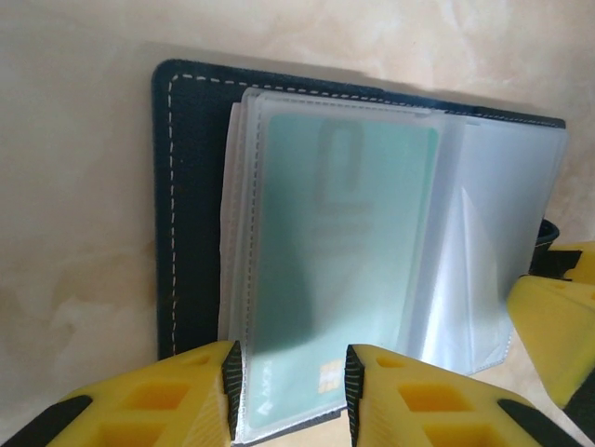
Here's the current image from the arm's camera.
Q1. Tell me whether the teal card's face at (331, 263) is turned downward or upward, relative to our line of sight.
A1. Downward

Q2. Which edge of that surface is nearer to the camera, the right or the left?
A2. The left edge

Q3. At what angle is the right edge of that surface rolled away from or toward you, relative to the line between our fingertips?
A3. Away from me by 30°

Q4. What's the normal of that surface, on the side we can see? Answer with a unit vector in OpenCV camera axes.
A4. [0.51, 0.27, -0.82]

